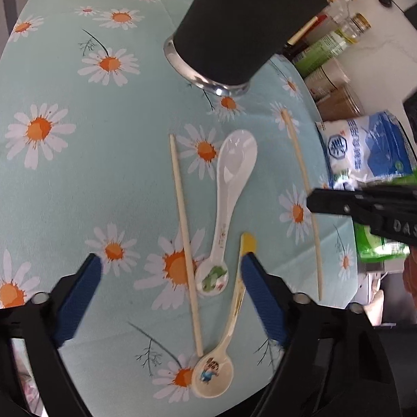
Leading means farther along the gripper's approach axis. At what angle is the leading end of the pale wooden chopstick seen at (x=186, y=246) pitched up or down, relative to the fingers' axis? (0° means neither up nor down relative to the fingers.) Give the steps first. Ends: upper (x=171, y=134); lower (x=200, y=357)
Axis, lower to upper (right, down, forward): (-0.15, -0.98, 0.11)
Fingers: (-0.17, -0.30, 0.94)
Result: 65° up
